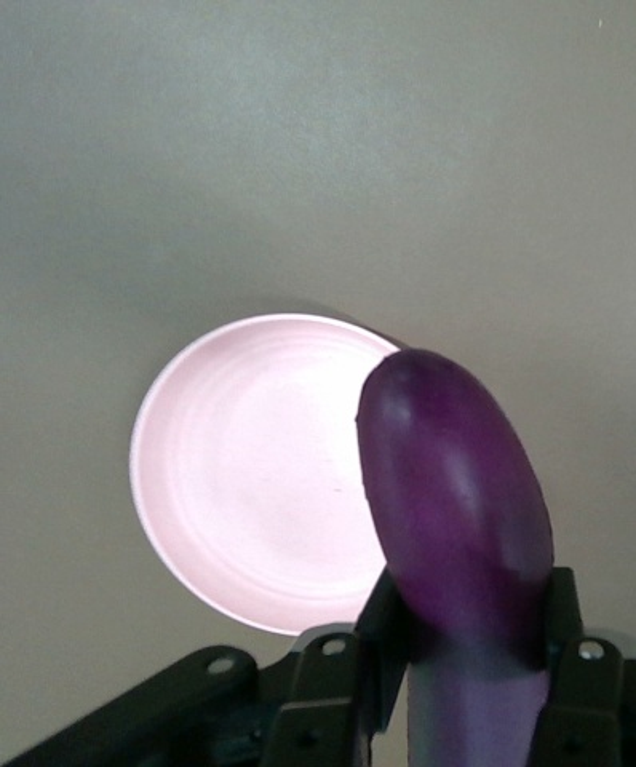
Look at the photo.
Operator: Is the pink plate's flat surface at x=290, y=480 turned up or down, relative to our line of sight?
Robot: Down
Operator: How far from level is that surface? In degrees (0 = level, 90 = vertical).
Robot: 2 degrees
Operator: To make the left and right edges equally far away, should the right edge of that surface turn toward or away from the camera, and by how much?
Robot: Turn it away from the camera by 20 degrees
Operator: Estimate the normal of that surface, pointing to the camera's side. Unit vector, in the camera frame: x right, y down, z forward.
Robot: [-0.29, 0.19, -0.94]
